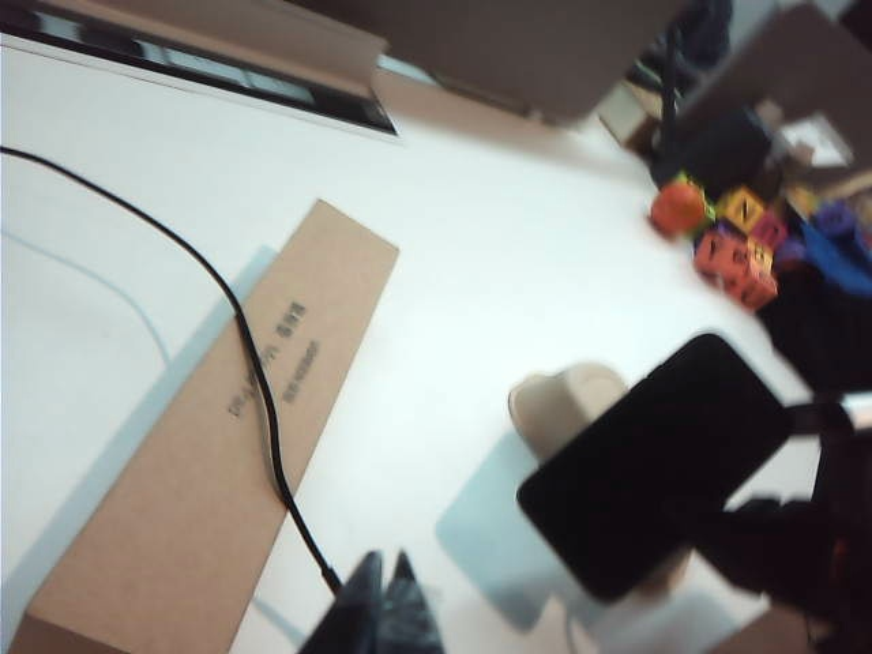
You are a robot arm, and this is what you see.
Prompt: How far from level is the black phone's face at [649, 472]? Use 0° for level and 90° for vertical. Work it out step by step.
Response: Normal (right, down, forward): (0.05, -0.31, -0.95)
Up: (0.51, -0.61, -0.61)
Result: 38 deg

